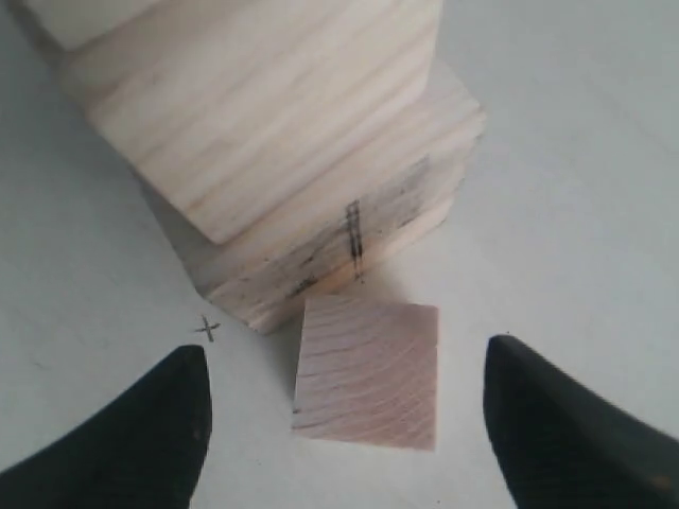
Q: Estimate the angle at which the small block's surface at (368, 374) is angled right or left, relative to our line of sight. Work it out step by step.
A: Normal (right, down, forward): [-0.06, -0.28, -0.96]
Result: 0 degrees
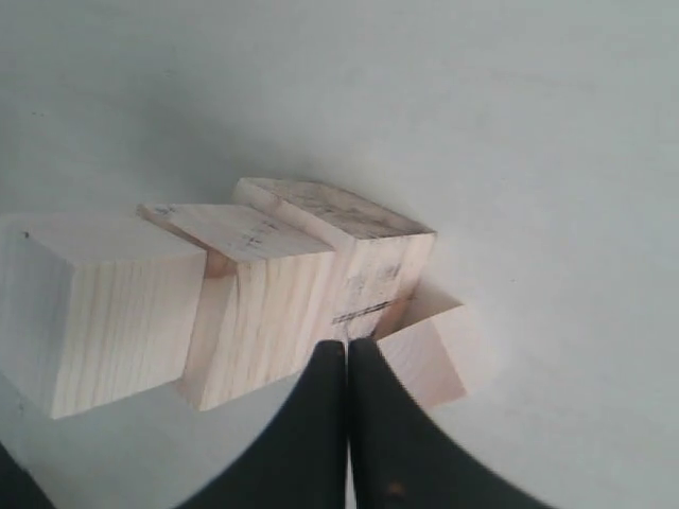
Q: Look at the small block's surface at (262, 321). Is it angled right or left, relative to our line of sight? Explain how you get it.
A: Normal (right, down, forward): [0.77, 0.39, -0.50]
Result: right
